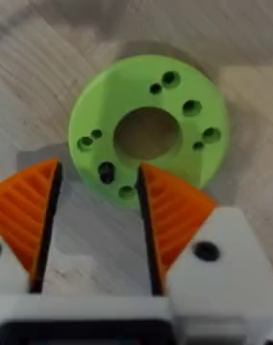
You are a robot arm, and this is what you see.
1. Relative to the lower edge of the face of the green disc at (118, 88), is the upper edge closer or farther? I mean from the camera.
Closer
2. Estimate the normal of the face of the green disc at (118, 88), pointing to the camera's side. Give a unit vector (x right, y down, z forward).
(0.03, 0.37, -0.93)
